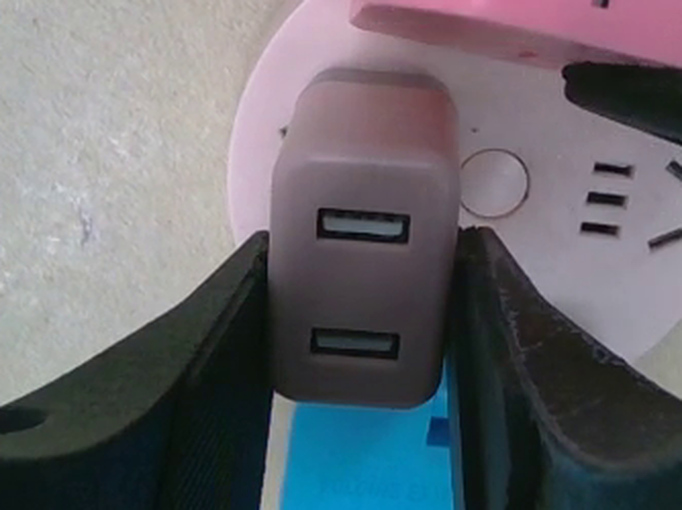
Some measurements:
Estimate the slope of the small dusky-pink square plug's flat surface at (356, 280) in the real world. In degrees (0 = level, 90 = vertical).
4°

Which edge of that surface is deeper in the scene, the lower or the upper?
the lower edge

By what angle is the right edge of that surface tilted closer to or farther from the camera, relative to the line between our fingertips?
4° farther from the camera

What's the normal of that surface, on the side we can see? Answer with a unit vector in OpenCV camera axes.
(-0.02, 0.37, -0.93)

